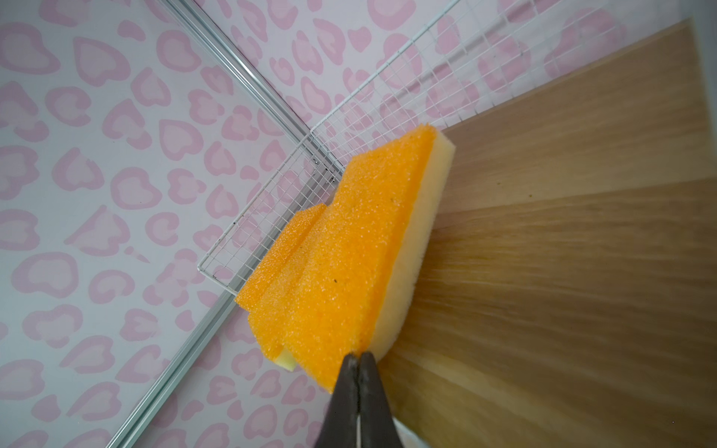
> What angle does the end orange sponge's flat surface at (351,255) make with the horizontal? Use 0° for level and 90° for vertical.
14°
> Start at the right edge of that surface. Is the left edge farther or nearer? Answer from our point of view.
farther
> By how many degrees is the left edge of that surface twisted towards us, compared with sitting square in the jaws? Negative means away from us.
-49
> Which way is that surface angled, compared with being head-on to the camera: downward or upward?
upward
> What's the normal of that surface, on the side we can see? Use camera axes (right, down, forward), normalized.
x=-0.75, y=-0.42, z=-0.52
